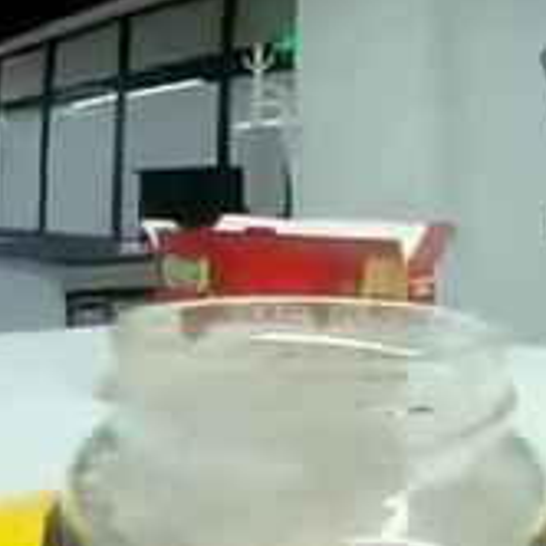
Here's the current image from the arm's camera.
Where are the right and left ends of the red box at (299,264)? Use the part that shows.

(452,264) and (145,262)

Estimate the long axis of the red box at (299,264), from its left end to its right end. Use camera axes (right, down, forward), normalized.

x=0.78, y=0.01, z=-0.62

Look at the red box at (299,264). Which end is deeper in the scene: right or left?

left

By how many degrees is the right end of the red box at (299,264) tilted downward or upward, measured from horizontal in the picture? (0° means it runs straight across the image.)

0°

